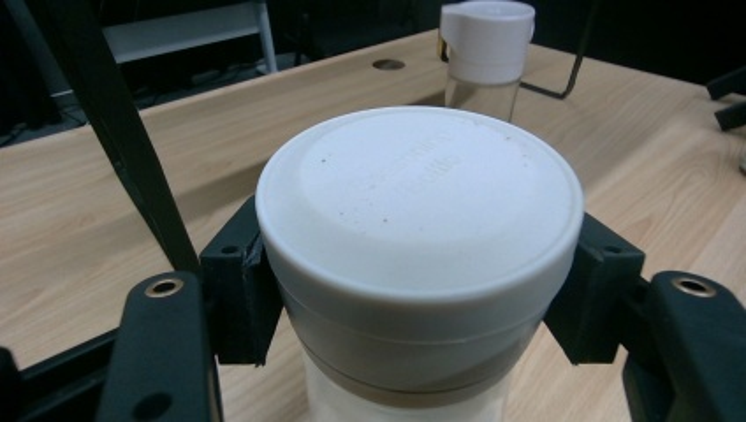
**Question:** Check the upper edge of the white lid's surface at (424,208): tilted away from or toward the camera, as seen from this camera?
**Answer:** Away from the camera.

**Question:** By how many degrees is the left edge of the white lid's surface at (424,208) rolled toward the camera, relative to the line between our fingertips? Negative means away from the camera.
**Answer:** -1

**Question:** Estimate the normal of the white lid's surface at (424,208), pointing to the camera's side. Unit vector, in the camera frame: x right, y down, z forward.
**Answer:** (-0.02, -0.72, -0.69)

